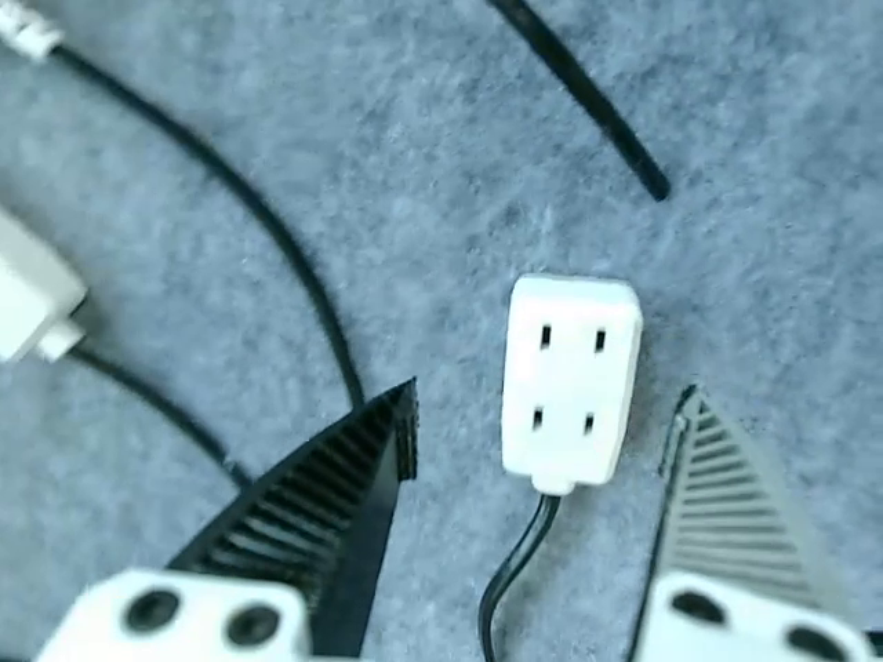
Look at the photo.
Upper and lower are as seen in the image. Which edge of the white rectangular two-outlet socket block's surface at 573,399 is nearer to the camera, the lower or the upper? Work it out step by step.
Normal (right, down, forward): x=-0.18, y=0.28, z=-0.94
Result: Upper
